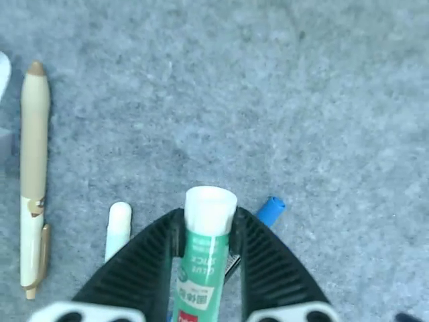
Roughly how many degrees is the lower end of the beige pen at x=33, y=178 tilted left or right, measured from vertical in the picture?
0 deg
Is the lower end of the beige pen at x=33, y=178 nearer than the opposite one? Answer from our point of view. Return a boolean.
false
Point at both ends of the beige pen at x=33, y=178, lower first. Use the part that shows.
x=34, y=298 and x=33, y=60
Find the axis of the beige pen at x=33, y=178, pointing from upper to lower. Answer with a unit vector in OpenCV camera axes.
[-0.24, 0.88, 0.40]
